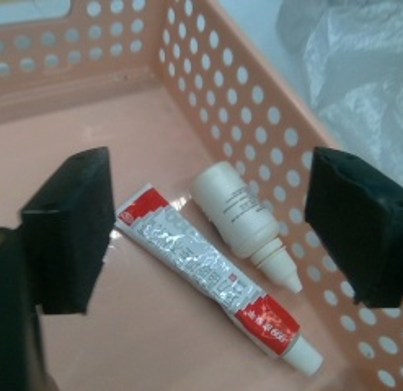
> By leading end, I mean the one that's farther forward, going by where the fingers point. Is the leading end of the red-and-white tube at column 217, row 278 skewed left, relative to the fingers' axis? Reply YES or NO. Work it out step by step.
Ends: left column 129, row 197; right column 317, row 369
Axis, right to left (right, down, forward): (-0.74, -0.63, 0.25)
Fingers: (-0.02, -0.30, 0.95)
Result: YES
